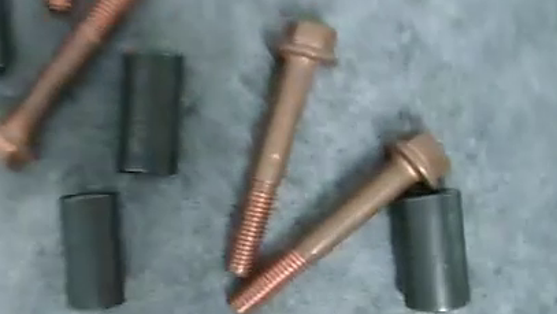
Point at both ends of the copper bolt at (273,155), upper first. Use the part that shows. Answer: (313,22) and (237,275)
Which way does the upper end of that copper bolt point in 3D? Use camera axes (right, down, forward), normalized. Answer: [0.27, -0.96, 0.00]
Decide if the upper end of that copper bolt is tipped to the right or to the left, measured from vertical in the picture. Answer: right
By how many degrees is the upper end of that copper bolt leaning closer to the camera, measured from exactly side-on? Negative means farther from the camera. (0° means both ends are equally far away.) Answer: 0
